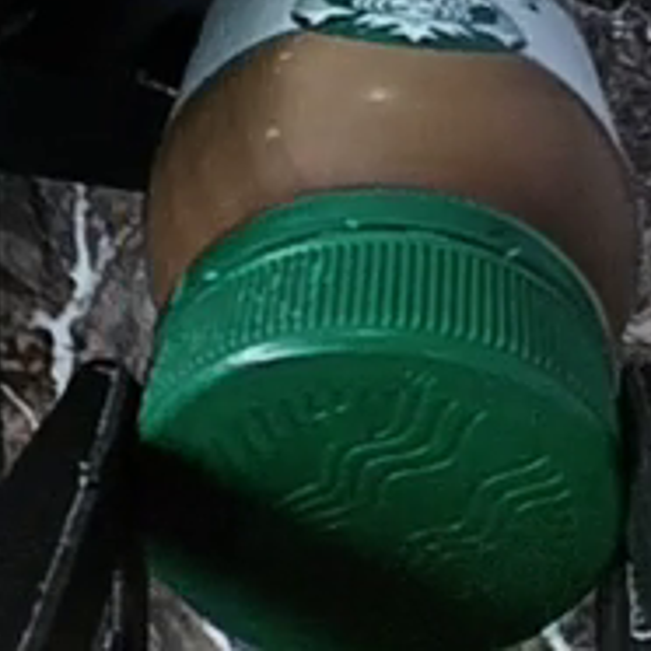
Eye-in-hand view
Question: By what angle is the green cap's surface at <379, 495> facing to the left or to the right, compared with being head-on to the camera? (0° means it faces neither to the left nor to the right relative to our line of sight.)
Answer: left by 2 degrees

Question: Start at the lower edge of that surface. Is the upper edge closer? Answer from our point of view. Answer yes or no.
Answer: yes

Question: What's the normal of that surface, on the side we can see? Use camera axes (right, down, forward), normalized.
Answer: (-0.07, 0.51, -0.85)

